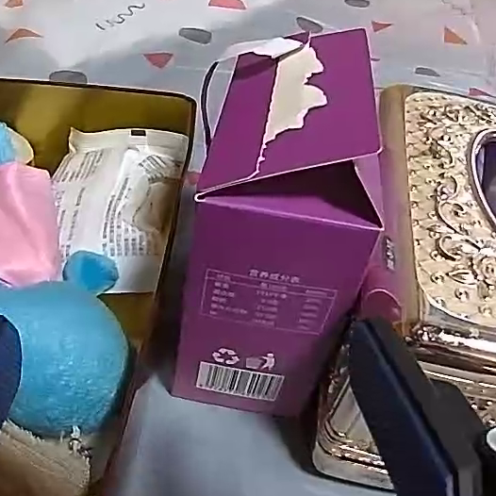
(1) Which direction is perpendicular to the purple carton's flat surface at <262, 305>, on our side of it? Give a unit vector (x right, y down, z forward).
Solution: [-0.09, 0.68, -0.73]
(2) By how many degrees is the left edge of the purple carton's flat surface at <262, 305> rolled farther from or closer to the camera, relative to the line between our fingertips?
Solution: Farther by 10°
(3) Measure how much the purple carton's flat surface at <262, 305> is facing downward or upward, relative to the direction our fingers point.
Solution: Down by 20°
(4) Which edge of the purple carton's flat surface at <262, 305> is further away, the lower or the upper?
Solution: Lower
